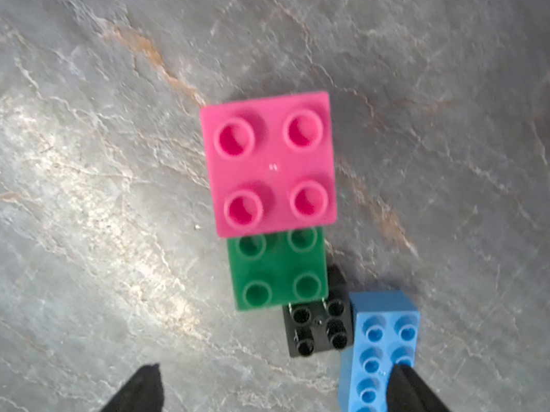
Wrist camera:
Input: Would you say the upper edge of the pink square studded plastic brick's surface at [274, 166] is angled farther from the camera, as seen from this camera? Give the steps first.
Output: Normal (right, down, forward): (0.08, 0.28, -0.96)
Result: Nope
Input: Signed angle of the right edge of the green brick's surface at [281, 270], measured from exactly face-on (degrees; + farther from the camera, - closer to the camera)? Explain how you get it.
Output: Normal (right, down, forward): (0.10, 0.23, -0.97)
Result: 7
